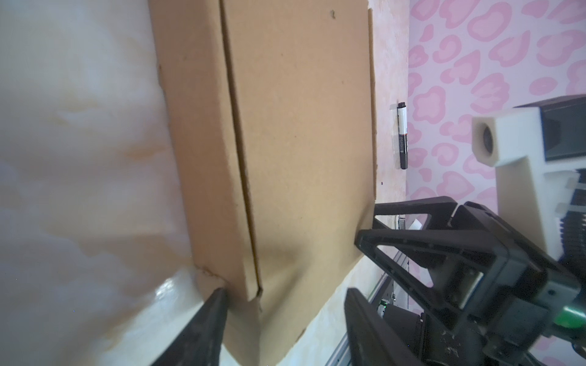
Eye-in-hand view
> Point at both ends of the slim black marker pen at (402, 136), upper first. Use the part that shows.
(401, 102) and (404, 169)
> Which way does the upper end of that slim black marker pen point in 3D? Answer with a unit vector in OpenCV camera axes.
[-0.24, -0.89, -0.38]
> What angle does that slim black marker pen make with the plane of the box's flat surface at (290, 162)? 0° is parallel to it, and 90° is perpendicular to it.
0 deg.
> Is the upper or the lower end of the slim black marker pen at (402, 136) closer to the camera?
The upper end.
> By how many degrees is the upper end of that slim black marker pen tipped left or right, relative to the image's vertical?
2 deg left.
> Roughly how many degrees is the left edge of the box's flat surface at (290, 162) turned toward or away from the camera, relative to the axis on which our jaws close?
47 deg toward the camera.
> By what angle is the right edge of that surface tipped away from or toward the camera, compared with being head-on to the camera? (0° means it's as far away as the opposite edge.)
49 deg away from the camera.
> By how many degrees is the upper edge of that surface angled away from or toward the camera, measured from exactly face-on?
0 deg.
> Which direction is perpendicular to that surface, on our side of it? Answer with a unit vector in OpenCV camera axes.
[0.77, 0.06, -0.64]
